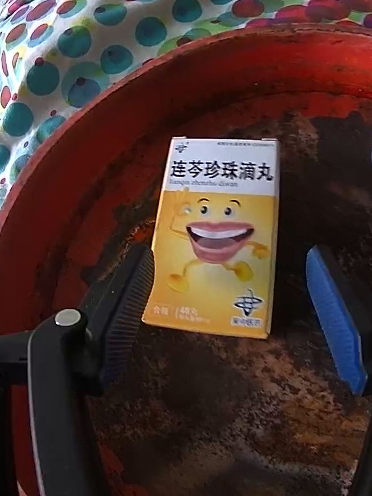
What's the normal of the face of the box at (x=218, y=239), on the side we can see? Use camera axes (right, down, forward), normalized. (-0.22, -0.22, -0.95)
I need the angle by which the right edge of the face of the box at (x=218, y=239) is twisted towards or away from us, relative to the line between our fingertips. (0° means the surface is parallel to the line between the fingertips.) towards us by 7 degrees
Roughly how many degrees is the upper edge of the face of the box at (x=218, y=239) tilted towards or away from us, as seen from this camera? away from us by 14 degrees
